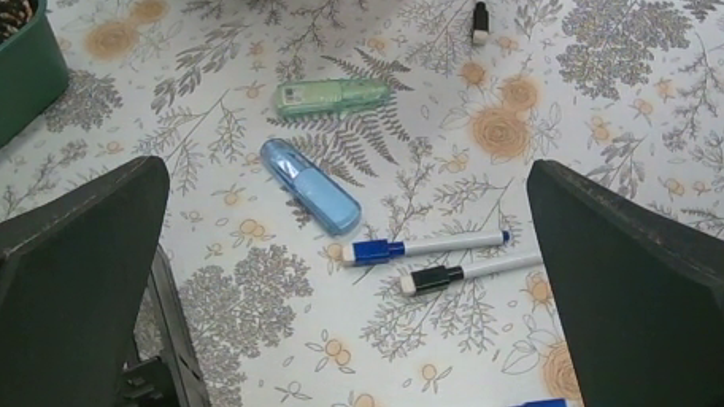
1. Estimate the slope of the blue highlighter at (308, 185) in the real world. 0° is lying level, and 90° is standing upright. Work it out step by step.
Ends: upper (265, 142); lower (352, 229)
Axis, lower to upper (right, down, forward): [-0.68, -0.66, 0.32]
Up: [0.06, -0.42, -0.91]
Result: 3 degrees
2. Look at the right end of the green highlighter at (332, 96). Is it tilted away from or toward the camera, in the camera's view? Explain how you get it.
Ends: right (390, 92); left (275, 100)
Axis, left to right (right, down, forward): [0.97, -0.11, 0.21]
Result: away from the camera
